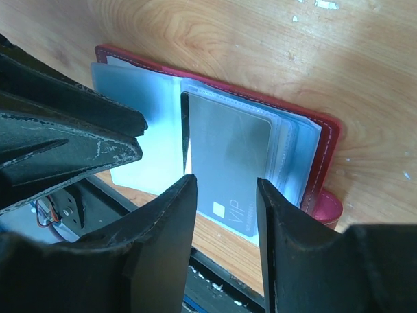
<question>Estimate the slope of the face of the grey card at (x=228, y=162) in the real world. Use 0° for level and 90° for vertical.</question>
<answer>3 degrees.</answer>
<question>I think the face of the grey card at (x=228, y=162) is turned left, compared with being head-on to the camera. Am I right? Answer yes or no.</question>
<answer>Yes.</answer>
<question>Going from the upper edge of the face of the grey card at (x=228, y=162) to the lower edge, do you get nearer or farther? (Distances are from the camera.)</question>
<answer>Farther.</answer>
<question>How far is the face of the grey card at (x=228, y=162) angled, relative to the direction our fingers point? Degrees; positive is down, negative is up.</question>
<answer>-18</answer>
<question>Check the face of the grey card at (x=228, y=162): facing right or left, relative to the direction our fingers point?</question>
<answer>Left.</answer>
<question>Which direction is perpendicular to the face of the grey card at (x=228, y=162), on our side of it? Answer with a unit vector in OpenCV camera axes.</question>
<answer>[-0.53, 0.51, -0.68]</answer>
